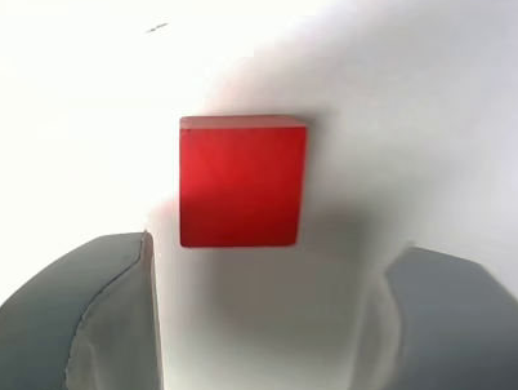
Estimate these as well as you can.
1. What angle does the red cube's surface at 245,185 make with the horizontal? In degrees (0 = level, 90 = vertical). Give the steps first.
Normal (right, down, forward): [0.16, 0.25, -0.96]
Up: [0.14, 0.23, -0.96]
Result: 1 degree
